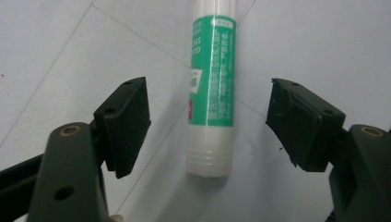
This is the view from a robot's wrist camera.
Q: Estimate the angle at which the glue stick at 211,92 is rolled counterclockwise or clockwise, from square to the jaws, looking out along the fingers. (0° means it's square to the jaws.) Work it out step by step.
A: Ends: upper 215,0; lower 207,177
Axis, lower to upper (right, down, forward): x=0.04, y=-1.00, z=-0.01
Fingers: x=0.00, y=-0.30, z=0.95
Result: 3 degrees clockwise.
